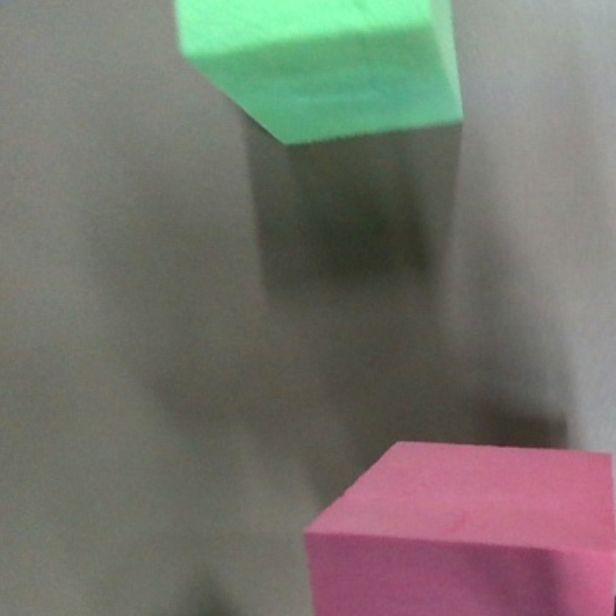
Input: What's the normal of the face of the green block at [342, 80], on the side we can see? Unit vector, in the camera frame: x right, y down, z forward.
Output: (0.11, 0.98, -0.16)
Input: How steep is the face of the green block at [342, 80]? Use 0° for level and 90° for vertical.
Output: 89 degrees
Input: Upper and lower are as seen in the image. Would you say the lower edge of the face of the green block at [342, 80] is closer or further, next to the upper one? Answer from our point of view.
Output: further
